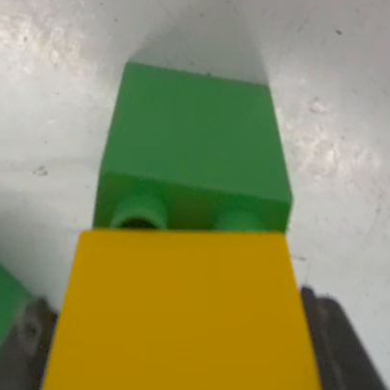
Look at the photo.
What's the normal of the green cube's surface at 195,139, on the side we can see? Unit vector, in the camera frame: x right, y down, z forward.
[0.17, -0.73, -0.66]
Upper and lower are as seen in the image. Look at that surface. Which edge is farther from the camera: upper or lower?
The upper edge
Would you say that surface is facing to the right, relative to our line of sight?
Yep
